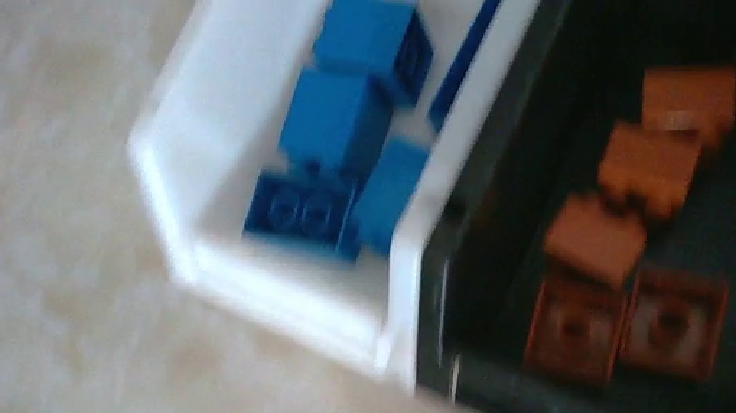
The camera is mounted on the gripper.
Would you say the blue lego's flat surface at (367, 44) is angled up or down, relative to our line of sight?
Up.
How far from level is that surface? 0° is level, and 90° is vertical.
2°.
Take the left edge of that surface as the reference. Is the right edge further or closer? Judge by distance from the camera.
Closer.
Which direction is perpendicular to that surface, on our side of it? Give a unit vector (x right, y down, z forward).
x=-0.35, y=-0.35, z=-0.87
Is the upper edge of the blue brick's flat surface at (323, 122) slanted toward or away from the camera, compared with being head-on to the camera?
Away from the camera.
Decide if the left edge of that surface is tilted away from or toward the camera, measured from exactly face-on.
Away from the camera.
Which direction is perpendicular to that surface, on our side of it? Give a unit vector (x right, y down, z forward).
x=-0.35, y=-0.39, z=-0.85
